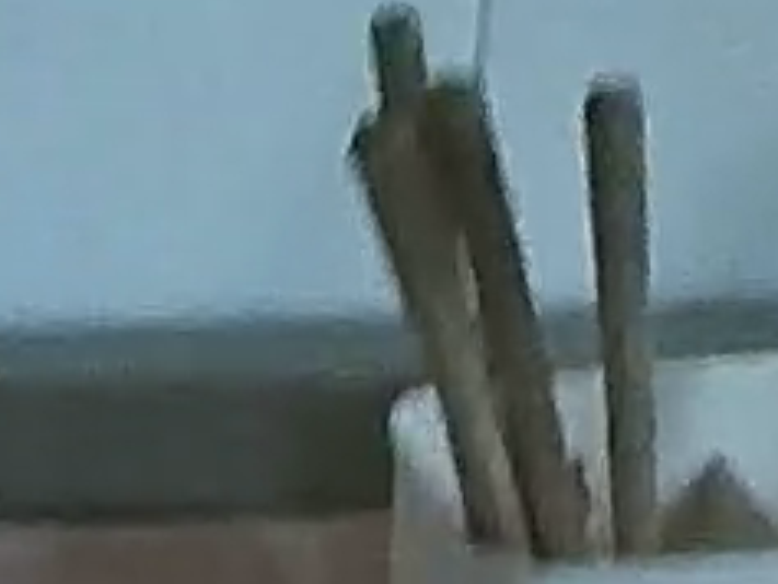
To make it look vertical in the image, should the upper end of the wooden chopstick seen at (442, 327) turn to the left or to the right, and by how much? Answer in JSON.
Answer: {"turn": "right", "degrees": 16}
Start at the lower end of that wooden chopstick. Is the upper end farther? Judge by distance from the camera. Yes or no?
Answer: no
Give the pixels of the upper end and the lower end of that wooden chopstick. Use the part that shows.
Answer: (380, 108) and (507, 545)
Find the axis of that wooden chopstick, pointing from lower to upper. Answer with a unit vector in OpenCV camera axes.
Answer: (-0.20, -0.65, -0.73)
